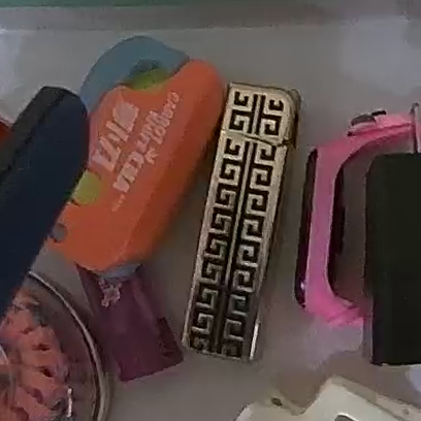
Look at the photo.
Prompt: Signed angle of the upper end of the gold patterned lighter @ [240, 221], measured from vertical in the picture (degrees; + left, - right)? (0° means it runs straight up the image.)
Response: -11

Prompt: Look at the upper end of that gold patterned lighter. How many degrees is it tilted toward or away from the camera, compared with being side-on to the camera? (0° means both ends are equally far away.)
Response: away by 2 deg

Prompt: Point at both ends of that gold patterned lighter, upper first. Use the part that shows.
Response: [266, 86] and [214, 354]

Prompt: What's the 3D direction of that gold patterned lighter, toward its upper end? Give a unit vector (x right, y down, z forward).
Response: (0.21, -0.98, 0.03)

